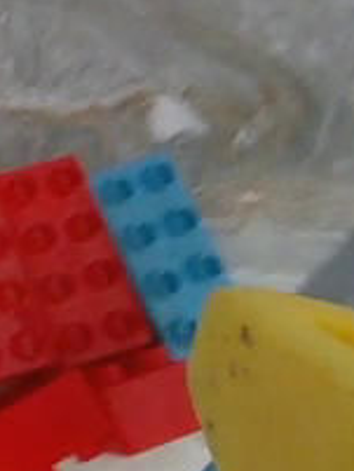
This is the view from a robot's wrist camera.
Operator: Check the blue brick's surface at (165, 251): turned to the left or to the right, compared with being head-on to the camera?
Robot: Right
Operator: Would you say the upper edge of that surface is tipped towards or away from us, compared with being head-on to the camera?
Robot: Away
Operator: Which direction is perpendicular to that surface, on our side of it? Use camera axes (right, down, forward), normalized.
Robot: x=0.48, y=-0.20, z=-0.86
